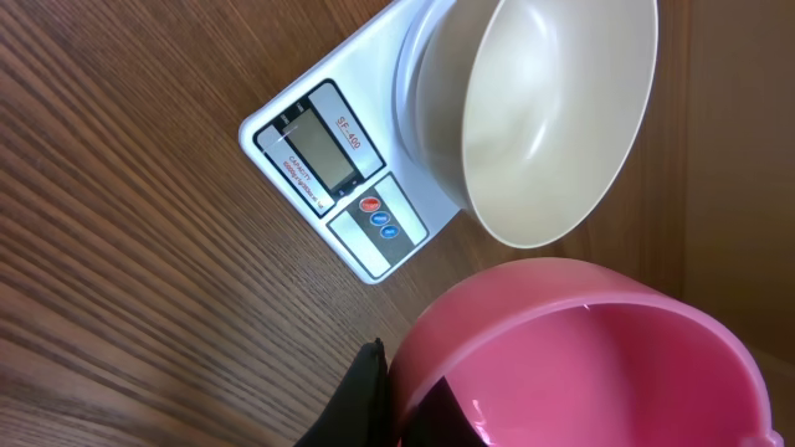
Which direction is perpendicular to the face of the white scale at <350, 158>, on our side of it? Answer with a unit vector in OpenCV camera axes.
[0.49, 0.42, -0.77]
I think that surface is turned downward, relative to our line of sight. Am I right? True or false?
True.
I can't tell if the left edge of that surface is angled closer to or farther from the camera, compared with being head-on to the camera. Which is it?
Closer.
